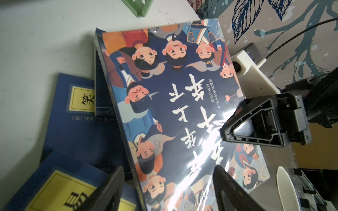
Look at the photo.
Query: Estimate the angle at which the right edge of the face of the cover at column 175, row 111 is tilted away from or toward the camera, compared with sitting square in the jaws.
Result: away from the camera by 15°
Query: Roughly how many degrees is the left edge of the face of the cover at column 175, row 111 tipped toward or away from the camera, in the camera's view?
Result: toward the camera by 19°
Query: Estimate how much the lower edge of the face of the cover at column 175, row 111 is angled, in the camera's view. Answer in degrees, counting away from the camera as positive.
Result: -5
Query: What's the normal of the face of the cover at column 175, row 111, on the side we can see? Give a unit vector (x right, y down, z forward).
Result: (0.28, -0.13, -0.95)
